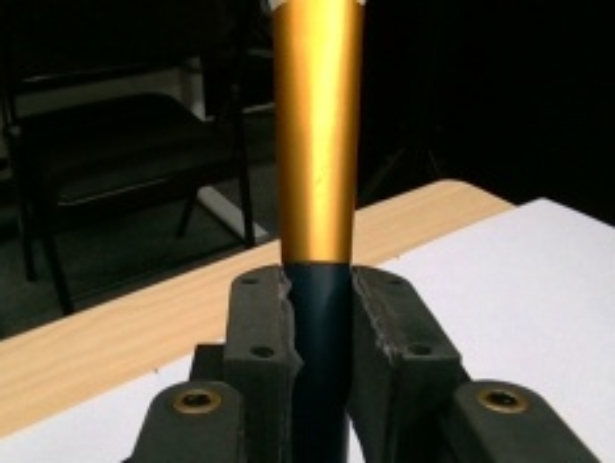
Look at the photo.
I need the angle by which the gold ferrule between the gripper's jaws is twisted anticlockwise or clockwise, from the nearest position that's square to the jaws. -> clockwise by 1°
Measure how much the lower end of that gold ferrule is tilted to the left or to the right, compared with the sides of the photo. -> to the left by 1°
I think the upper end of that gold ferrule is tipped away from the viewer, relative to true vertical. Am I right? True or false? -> true
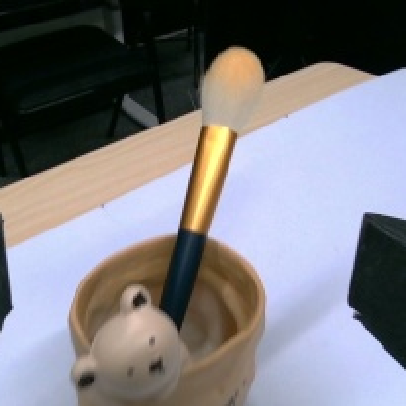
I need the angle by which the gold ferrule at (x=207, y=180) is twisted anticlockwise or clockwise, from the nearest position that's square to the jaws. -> clockwise by 15°
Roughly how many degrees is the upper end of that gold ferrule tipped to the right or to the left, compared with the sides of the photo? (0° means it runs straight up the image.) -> to the right by 14°
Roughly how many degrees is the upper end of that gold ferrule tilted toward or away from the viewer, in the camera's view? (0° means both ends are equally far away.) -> away from the viewer by 9°
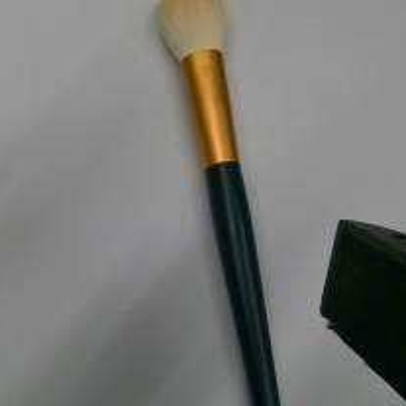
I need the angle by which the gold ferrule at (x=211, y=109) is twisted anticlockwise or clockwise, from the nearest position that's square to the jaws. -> anticlockwise by 7°
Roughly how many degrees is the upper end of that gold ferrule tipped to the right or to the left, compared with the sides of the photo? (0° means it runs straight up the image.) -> to the left by 11°
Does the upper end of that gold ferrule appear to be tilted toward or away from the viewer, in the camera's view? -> away from the viewer
